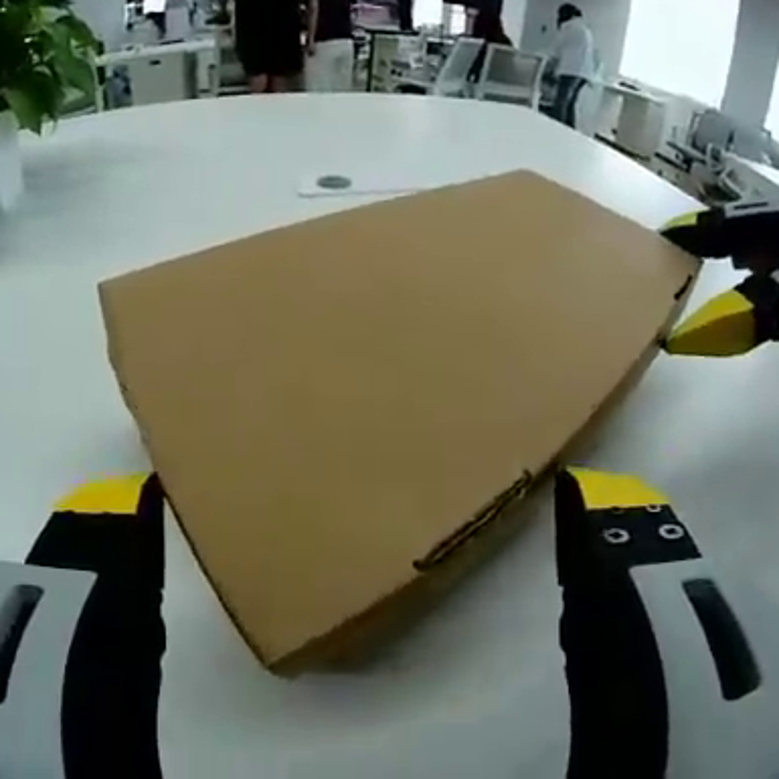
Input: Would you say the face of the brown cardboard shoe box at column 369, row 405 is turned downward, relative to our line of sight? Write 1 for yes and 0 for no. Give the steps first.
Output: Normal (right, down, forward): x=0.11, y=-0.64, z=-0.76
Result: 0
